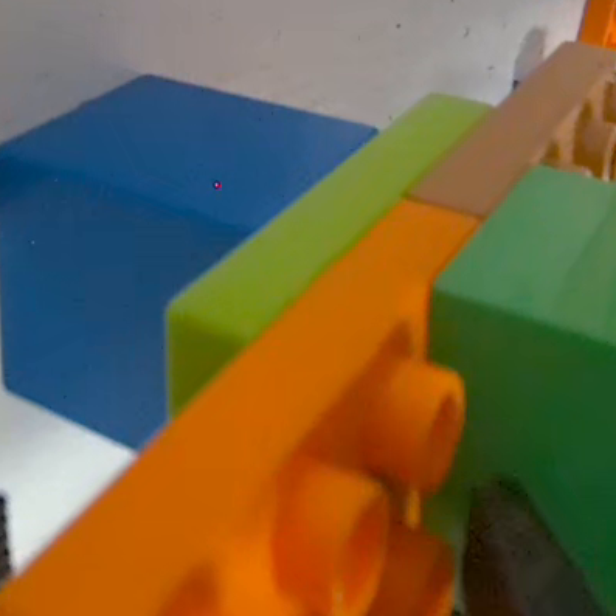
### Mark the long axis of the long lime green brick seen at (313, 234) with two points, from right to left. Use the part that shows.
(474, 93) and (146, 380)

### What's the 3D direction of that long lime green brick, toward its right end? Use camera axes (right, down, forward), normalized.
x=0.54, y=-0.47, z=0.70

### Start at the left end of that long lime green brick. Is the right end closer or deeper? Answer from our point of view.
Deeper

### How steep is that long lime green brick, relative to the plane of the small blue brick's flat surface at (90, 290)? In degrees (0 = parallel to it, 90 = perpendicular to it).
75 degrees

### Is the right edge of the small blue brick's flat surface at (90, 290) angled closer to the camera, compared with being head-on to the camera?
Yes

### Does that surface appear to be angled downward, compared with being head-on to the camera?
Yes

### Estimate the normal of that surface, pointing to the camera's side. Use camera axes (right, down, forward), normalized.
x=-0.31, y=0.51, z=-0.80

